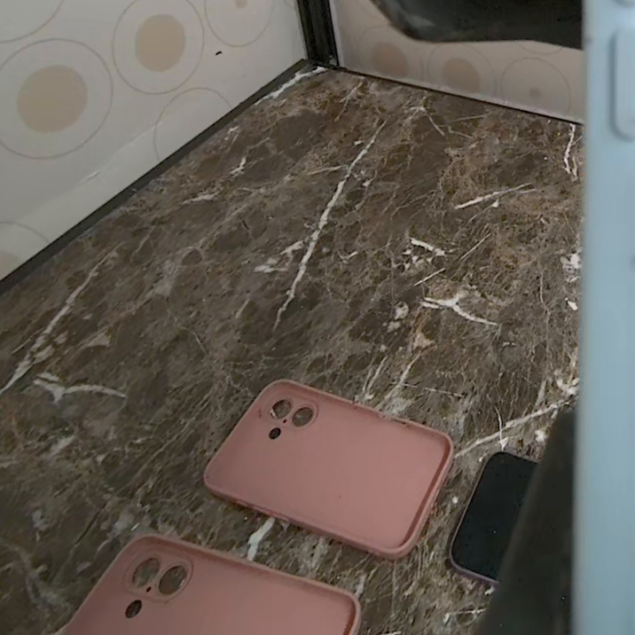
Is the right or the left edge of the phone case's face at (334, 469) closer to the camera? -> The right edge
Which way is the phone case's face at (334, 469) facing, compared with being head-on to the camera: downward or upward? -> Upward
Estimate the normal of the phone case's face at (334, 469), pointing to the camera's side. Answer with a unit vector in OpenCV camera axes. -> x=-0.20, y=-0.64, z=-0.74
